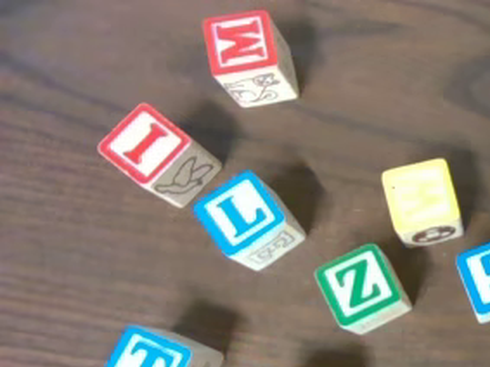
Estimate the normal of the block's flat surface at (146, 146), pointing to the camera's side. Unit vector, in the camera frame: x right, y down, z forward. x=-0.36, y=-0.34, z=-0.87
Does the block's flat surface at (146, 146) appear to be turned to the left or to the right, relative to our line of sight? left
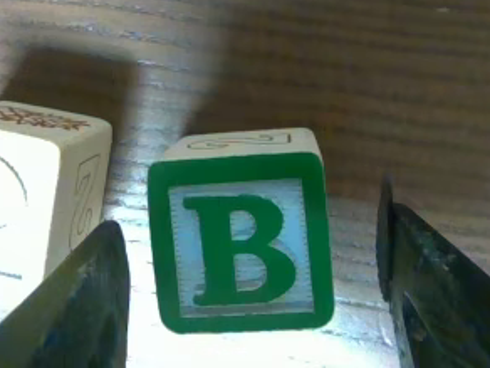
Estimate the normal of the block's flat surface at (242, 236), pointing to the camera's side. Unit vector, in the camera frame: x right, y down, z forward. x=-0.06, y=0.23, z=-0.97
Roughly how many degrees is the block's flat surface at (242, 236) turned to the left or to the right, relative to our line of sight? left by 4 degrees
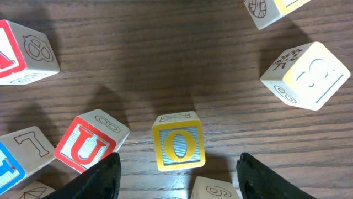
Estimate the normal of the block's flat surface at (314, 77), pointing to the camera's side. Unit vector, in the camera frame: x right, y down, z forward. x=-0.02, y=0.11, z=-0.99
